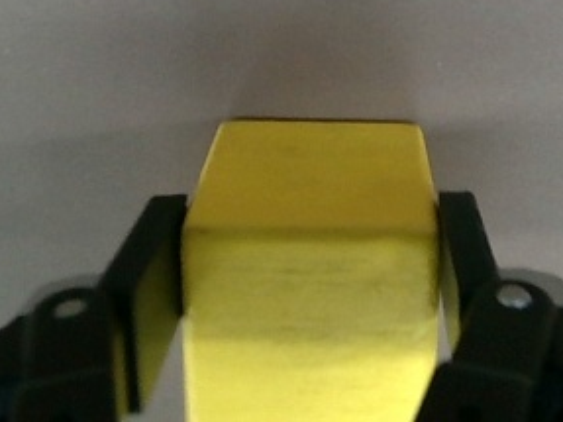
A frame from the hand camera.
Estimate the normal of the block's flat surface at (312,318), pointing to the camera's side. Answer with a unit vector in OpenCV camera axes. x=-0.08, y=0.46, z=-0.88
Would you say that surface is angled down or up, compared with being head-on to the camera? Down
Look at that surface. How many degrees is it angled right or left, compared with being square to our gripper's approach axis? 0°
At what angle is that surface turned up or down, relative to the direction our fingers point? Down by 2°
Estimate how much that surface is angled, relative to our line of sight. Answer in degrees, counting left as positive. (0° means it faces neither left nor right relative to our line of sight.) 3
